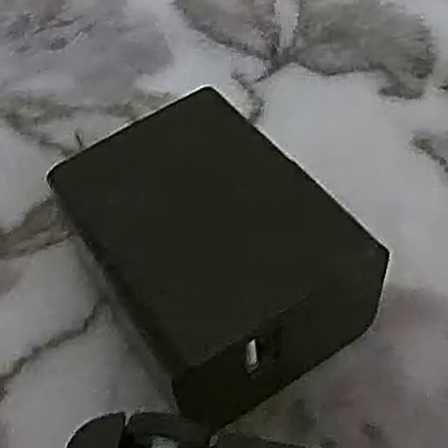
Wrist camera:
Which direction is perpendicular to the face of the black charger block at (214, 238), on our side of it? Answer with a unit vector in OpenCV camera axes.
x=-0.07, y=-0.60, z=-0.80

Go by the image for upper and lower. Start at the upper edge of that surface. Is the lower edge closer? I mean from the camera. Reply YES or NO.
YES

